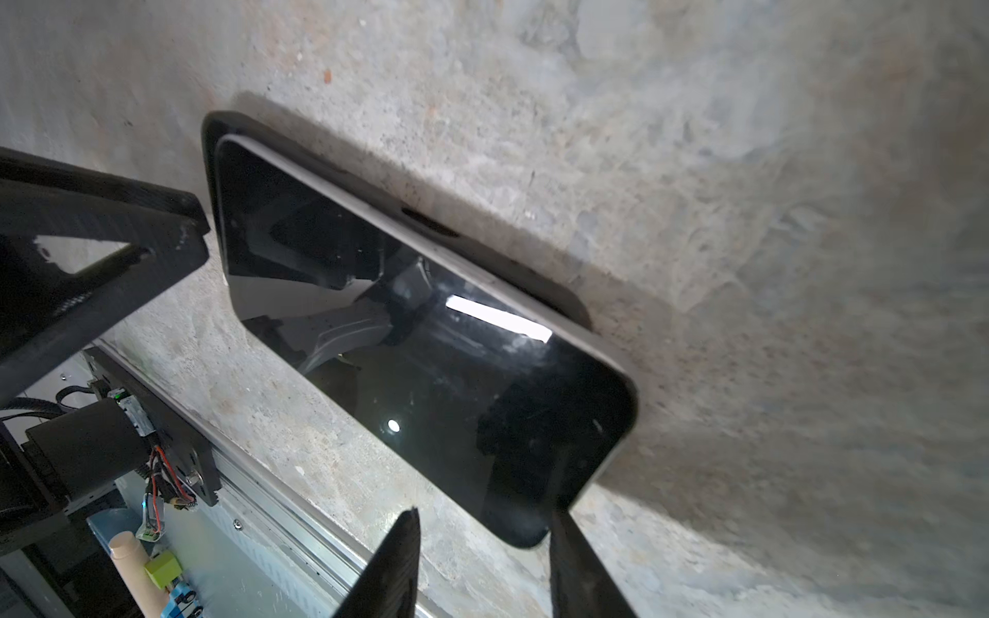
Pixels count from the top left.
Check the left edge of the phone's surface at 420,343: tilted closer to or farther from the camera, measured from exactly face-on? farther
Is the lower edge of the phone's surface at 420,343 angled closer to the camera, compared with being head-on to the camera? no
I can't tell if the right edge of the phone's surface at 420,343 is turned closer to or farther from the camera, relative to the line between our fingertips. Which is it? closer
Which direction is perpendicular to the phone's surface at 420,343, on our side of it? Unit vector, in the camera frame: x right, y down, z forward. x=-0.47, y=0.31, z=-0.83
